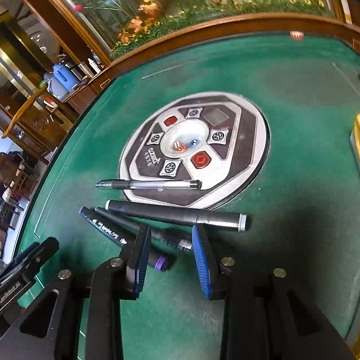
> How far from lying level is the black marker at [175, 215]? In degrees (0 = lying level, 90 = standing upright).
0 degrees
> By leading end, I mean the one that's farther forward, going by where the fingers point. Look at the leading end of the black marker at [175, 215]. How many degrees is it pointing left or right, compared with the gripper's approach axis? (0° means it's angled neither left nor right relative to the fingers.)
Left by 60 degrees
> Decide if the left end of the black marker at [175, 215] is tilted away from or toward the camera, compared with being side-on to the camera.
Away
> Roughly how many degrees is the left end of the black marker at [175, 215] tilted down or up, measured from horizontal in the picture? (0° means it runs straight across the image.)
Up by 7 degrees
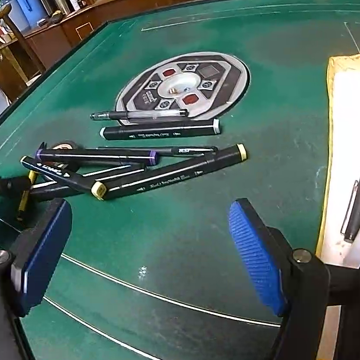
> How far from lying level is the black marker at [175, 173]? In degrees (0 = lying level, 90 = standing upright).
0 degrees
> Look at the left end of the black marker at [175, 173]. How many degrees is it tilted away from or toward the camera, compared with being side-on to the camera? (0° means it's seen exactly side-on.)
Away by 7 degrees
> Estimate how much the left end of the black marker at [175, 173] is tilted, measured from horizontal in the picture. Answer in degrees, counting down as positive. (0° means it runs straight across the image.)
17
